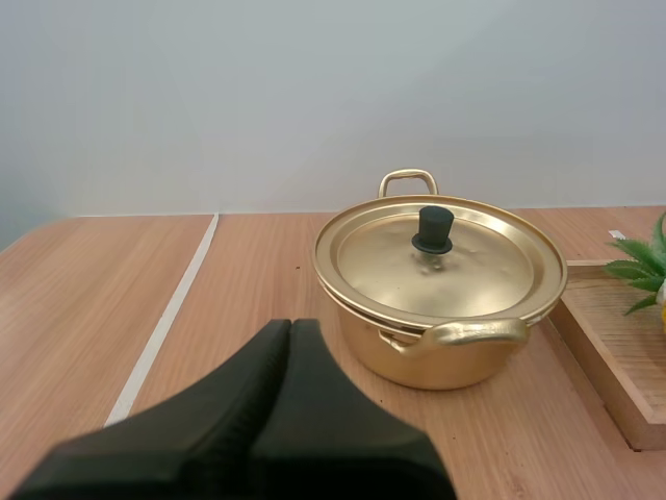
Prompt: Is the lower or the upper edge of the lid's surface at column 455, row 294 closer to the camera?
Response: lower

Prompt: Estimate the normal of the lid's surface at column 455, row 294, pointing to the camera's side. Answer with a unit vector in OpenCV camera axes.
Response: (-0.04, -0.84, -0.54)

